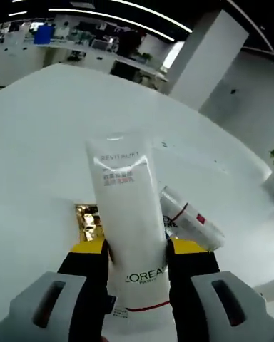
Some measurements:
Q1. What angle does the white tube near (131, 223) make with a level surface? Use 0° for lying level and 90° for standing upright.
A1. 32°

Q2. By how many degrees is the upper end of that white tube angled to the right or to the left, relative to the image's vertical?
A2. left by 11°

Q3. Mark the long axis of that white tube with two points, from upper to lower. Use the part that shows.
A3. (116, 134) and (149, 309)

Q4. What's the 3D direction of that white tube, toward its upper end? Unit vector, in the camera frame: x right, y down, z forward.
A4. x=-0.18, y=-0.98, z=0.05

